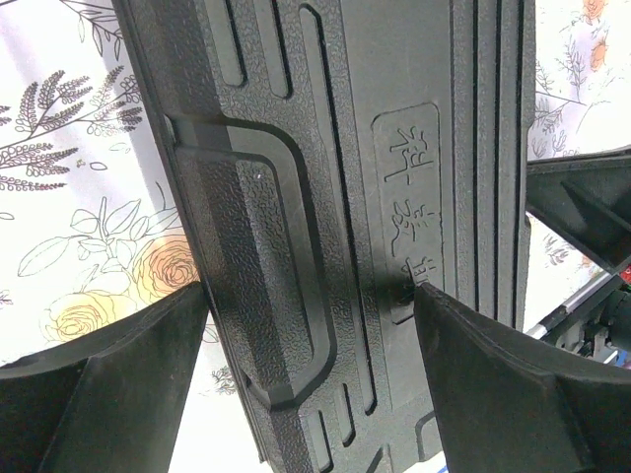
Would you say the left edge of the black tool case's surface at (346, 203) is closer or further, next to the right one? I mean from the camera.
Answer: Closer
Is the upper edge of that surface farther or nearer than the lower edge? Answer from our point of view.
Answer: Nearer
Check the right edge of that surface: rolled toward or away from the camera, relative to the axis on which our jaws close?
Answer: Away
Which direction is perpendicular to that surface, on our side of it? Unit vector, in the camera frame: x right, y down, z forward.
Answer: [0.49, 0.24, -0.84]
